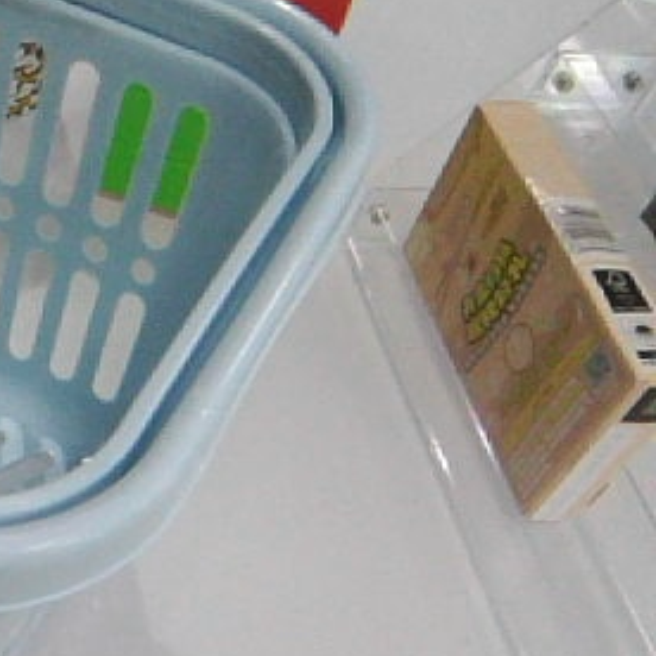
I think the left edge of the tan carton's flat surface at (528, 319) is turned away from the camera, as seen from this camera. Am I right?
Yes

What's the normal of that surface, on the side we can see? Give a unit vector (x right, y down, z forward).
x=-0.90, y=-0.02, z=-0.43

